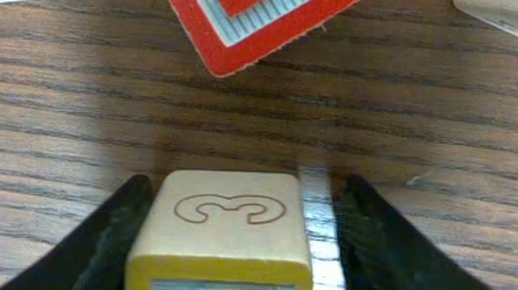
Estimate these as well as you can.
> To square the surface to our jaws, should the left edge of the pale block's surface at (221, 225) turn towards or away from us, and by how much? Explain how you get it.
Normal (right, down, forward): (0.02, -0.91, -0.41)
Line between the fingertips: (1.00, 0.01, 0.04)
Result: 0°
